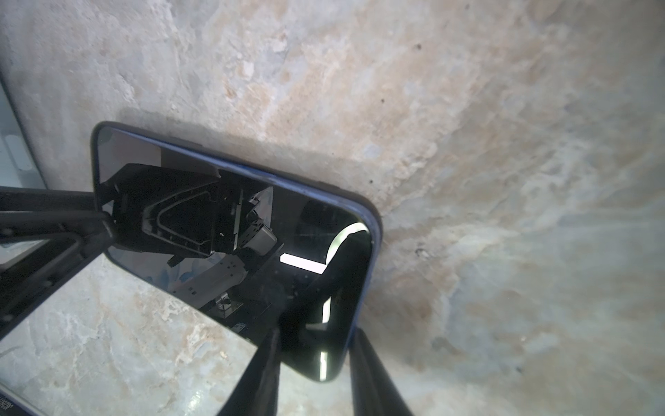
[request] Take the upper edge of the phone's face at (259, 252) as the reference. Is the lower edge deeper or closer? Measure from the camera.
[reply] Deeper.
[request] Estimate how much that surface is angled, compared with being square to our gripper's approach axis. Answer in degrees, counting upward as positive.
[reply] 13
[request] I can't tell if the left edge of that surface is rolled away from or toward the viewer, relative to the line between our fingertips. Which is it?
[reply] Away.
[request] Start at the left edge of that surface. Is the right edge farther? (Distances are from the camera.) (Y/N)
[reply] N
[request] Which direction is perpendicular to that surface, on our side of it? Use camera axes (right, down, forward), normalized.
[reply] [-0.23, 0.22, -0.95]
